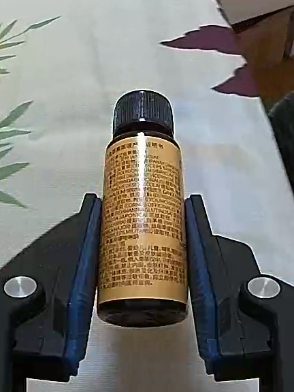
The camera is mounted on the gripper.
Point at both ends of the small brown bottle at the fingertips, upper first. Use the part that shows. (145, 90) and (138, 328)
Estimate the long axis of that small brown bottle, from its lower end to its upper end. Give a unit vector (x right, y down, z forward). x=0.02, y=-0.88, z=0.48
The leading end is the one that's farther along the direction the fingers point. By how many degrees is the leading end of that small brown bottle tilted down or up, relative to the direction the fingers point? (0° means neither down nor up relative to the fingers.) 34° up.
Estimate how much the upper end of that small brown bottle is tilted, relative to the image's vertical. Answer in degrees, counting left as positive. -2
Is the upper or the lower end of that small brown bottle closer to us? The lower end.
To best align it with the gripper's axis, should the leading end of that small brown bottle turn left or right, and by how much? Turn it 1° left.
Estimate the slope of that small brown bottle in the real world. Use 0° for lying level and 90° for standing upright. 3°.
